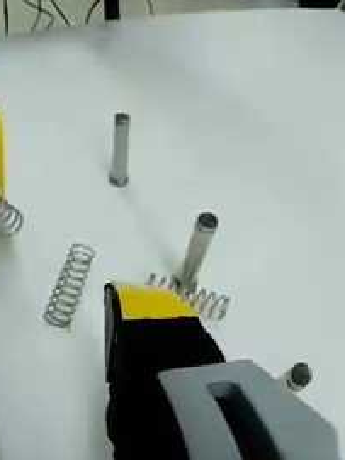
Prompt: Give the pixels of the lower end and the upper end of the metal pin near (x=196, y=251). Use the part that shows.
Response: (x=182, y=290) and (x=209, y=212)

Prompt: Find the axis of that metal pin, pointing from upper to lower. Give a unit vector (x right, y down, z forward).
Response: x=-0.15, y=0.66, z=0.74

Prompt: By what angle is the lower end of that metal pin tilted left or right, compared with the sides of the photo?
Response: left by 19 degrees

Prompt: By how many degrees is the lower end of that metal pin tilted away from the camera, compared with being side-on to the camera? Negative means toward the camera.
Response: 51

